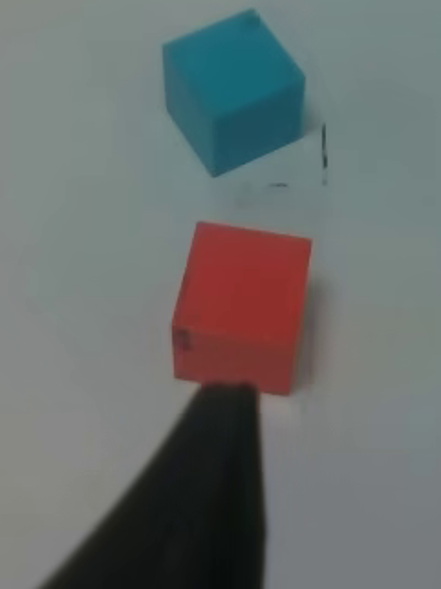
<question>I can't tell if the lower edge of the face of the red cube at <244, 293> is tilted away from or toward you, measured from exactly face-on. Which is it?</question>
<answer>Toward.</answer>
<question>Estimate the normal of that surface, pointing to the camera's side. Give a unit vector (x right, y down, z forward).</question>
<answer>(0.00, -0.48, -0.88)</answer>
